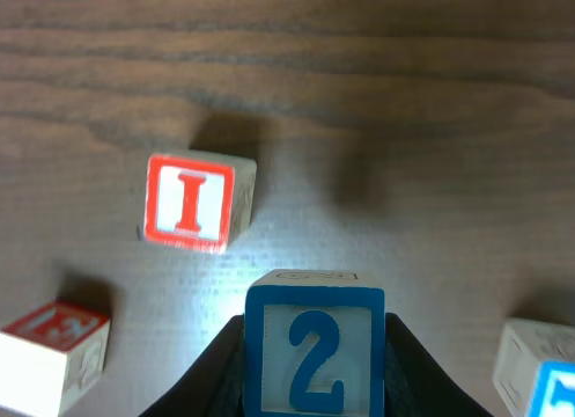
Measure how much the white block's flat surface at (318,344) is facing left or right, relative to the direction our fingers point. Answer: left by 4 degrees
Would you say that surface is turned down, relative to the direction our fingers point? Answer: no
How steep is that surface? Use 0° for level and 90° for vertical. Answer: 13 degrees
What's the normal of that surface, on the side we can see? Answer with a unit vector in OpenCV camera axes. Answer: x=-0.11, y=-0.05, z=-0.99
